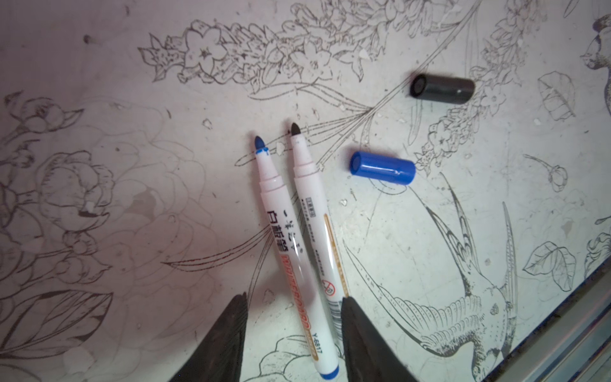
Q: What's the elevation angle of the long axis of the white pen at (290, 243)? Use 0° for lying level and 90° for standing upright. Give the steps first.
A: Ends: lower (331, 379); upper (257, 136)
Axis, upper to lower (right, down, forward): x=0.30, y=0.95, z=0.14
Up: x=0.30, y=0.10, z=-0.95
Result: 3 degrees
